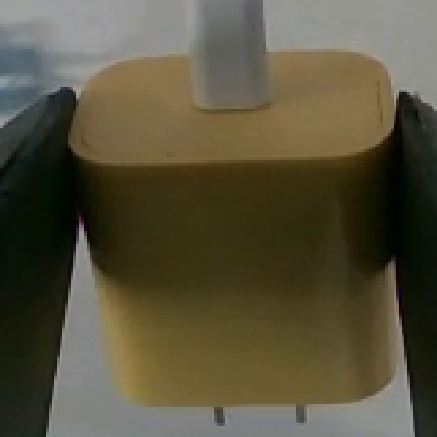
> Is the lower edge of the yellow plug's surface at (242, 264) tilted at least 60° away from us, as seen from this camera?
No.
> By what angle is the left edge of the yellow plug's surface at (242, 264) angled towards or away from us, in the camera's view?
Away by 5°.
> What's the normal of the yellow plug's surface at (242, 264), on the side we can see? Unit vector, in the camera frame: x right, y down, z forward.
[-0.09, 0.60, -0.80]
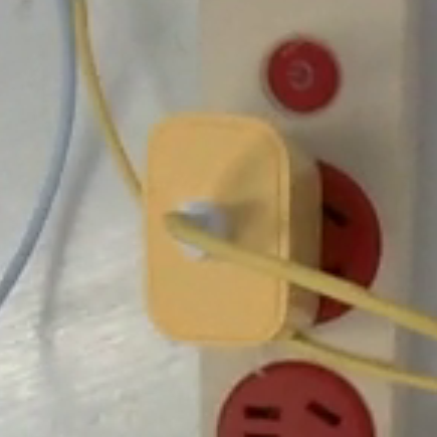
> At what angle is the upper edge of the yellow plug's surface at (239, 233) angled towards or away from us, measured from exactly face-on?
Away by 1°.
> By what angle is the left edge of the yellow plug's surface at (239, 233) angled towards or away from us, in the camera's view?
Away by 12°.
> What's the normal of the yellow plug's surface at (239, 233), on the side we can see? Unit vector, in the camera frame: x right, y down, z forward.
[-0.23, -0.03, -0.97]
